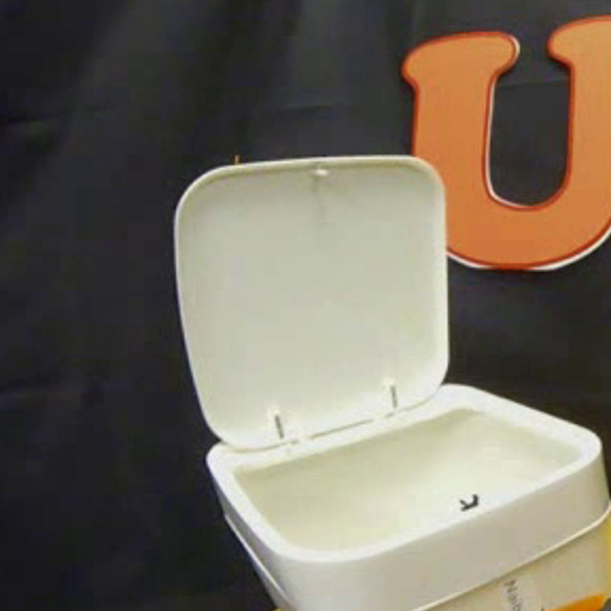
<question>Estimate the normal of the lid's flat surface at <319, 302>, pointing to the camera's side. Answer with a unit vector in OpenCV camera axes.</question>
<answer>(0.37, 0.19, -0.91)</answer>
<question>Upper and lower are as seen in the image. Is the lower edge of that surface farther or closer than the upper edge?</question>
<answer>farther</answer>
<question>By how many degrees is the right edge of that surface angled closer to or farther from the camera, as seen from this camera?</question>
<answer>24 degrees farther</answer>
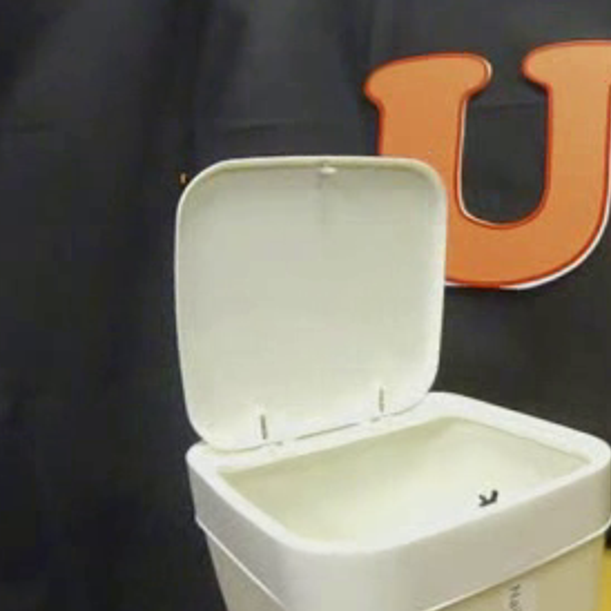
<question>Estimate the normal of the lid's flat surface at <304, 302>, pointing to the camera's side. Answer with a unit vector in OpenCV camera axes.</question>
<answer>(0.48, 0.15, -0.87)</answer>
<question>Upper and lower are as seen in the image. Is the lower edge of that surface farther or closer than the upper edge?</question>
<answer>farther</answer>
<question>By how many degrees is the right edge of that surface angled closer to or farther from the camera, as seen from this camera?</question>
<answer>29 degrees farther</answer>
